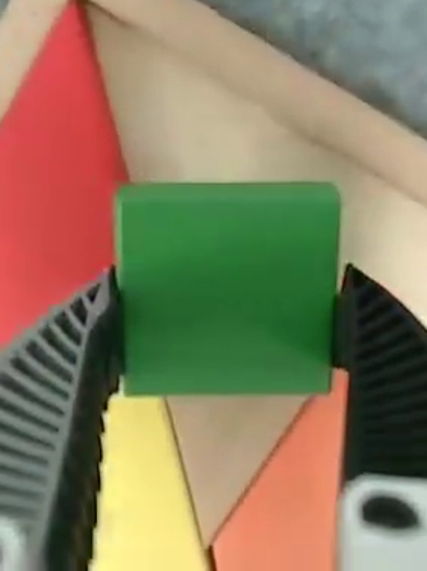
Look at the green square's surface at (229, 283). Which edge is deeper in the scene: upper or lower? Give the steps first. Normal (right, down, forward): [-0.01, 0.29, -0.96]
Result: Lower
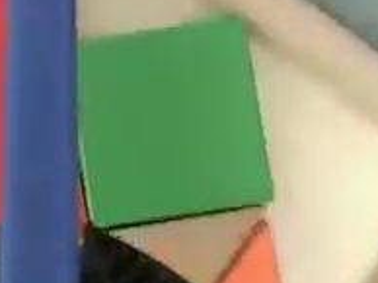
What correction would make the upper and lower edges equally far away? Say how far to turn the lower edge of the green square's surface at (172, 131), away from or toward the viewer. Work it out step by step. Normal (right, down, forward): [0.10, -0.08, -0.99]
Result: Turn it 5 degrees away from the viewer
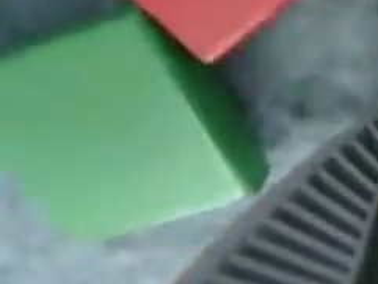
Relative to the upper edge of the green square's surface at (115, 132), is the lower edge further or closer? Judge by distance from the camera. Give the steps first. Normal (right, down, forward): [-0.38, 0.57, -0.73]
Result: Further
